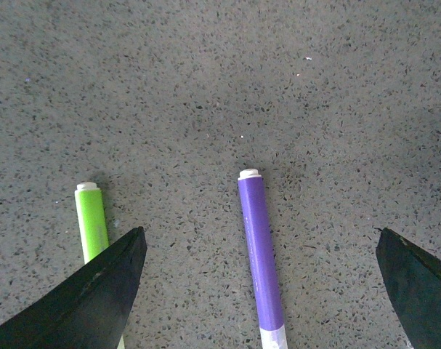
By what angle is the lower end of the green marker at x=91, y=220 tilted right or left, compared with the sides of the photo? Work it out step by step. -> Ends: lower x=97, y=260; upper x=86, y=182
Result: right by 8 degrees
